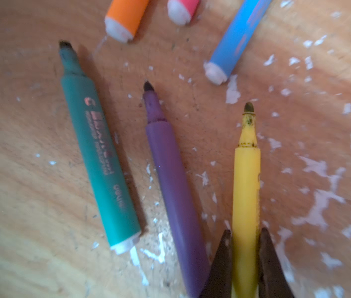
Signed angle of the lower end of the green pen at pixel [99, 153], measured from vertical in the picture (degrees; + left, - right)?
-17
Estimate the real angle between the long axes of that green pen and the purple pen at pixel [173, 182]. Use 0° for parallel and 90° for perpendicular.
4°
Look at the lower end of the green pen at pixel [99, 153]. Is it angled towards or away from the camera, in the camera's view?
towards the camera
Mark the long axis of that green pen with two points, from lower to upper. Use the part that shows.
[129, 249] and [64, 41]
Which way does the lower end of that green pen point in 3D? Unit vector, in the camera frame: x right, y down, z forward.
[0.32, 0.93, -0.16]
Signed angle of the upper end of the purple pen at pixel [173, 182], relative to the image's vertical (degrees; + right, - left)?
-15
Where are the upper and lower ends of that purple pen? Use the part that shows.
[147, 81] and [202, 293]
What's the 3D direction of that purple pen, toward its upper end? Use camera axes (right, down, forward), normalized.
[-0.26, -0.96, 0.14]
